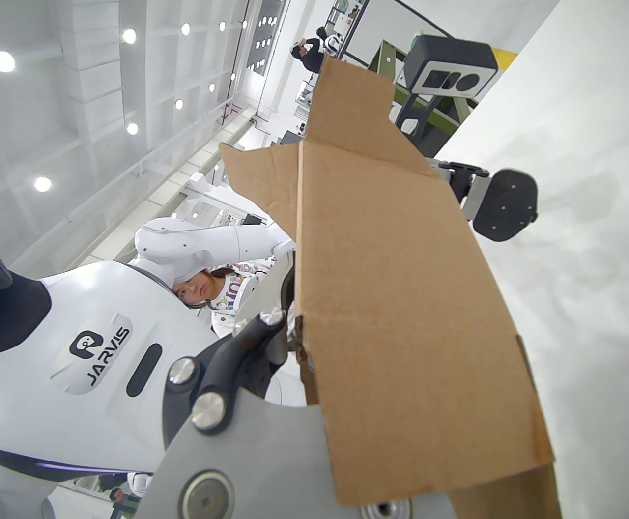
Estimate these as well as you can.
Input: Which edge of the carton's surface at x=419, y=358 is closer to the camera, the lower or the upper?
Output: Lower
